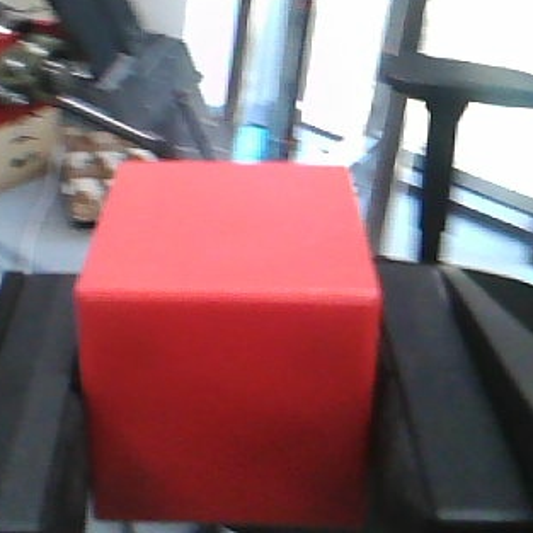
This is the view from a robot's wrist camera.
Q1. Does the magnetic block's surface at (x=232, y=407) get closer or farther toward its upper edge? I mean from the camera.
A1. Closer

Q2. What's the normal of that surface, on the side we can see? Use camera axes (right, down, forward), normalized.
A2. (0.01, 0.52, -0.86)

